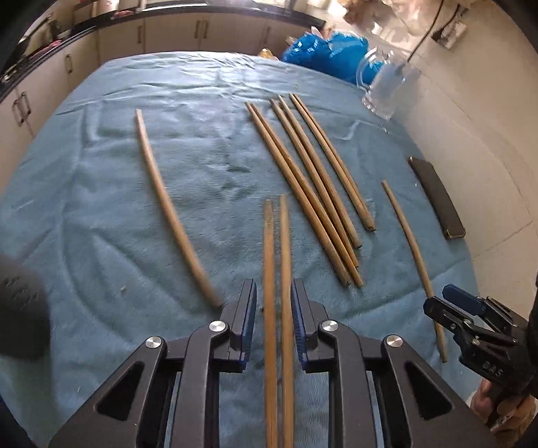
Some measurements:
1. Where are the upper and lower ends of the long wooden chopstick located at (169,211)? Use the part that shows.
(135,109) and (218,307)
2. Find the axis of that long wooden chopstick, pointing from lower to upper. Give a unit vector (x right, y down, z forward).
x=-0.54, y=-0.80, z=0.28
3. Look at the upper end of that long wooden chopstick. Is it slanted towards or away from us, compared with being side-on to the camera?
Away.
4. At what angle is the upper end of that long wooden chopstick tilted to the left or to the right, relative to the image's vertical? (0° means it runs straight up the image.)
23 deg left.
